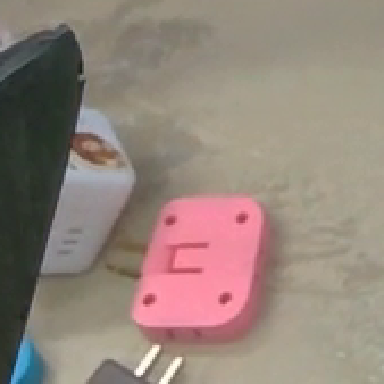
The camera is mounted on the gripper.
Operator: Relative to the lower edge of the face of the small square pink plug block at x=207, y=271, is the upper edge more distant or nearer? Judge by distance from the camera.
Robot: more distant
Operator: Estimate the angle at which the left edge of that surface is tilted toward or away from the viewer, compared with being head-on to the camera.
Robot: away by 21°
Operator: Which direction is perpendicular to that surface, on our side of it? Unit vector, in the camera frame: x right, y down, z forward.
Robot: [-0.32, -0.55, -0.77]
